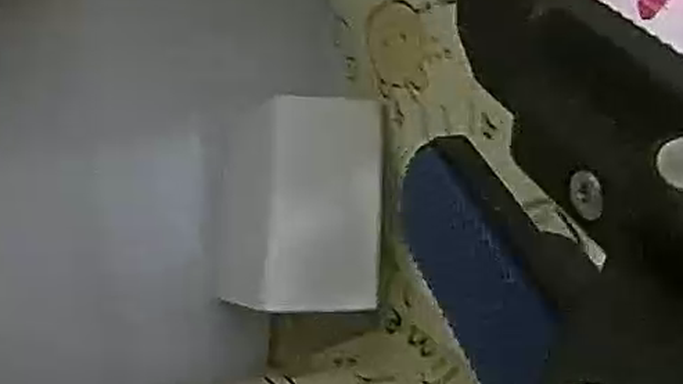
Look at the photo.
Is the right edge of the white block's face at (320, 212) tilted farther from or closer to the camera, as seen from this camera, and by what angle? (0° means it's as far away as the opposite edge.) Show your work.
Normal (right, down, forward): (0.31, -0.02, -0.95)
Result: 16 deg farther from the camera

